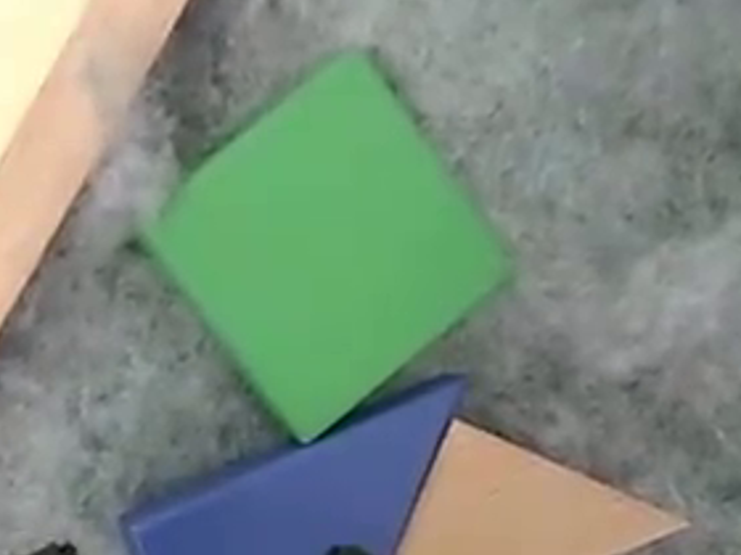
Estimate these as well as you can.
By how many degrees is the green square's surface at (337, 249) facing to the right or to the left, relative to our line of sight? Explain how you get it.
Normal (right, down, forward): x=0.27, y=0.01, z=-0.96
Result: 14 deg to the right
